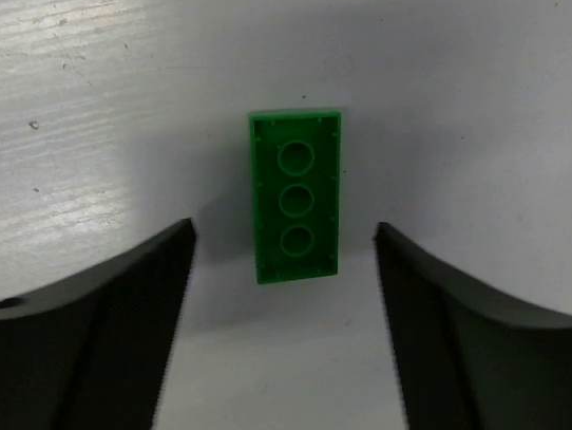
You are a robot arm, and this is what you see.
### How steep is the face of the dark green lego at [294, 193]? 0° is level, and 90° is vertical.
2°

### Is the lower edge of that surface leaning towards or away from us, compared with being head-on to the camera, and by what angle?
18° away

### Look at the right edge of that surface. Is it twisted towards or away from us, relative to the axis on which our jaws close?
away

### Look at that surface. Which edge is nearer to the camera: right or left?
left

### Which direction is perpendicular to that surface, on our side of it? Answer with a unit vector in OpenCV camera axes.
[0.14, 0.36, -0.92]

